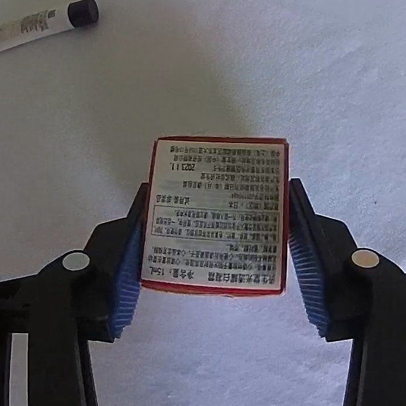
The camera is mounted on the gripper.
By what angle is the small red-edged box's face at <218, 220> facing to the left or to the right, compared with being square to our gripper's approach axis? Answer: 5 degrees left
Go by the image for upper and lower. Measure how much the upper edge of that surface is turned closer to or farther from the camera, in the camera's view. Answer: 5 degrees farther
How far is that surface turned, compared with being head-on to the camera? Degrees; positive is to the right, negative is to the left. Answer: -4
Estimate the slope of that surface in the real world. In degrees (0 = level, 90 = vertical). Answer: 3 degrees
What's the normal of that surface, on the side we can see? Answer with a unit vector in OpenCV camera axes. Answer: x=-0.11, y=-0.13, z=-0.98
